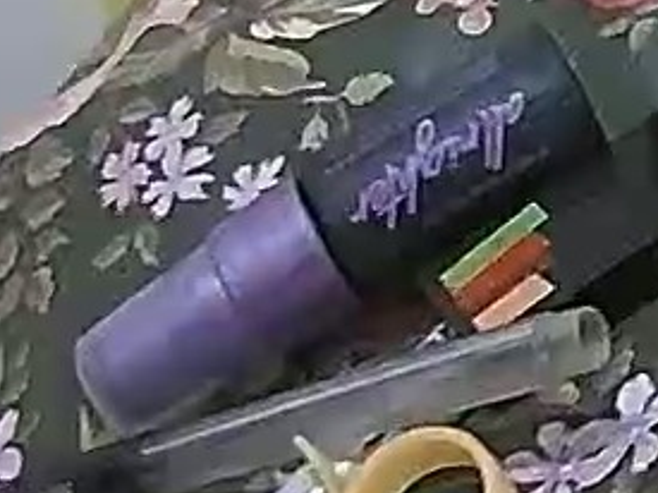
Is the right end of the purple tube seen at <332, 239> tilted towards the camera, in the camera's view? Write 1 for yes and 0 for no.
1
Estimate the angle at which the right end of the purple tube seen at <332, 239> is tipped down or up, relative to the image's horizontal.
up by 36°
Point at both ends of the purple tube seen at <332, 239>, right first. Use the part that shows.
<576, 74> and <97, 416>
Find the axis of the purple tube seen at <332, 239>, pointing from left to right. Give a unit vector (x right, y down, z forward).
(0.82, -0.56, -0.16)
